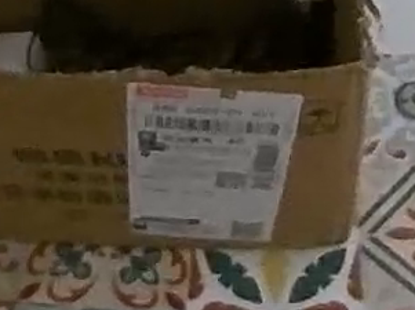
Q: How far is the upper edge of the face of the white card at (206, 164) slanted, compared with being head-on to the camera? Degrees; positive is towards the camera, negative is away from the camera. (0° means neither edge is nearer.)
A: 55
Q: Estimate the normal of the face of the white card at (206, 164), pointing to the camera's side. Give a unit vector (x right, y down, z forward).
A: (-0.03, 0.82, -0.58)
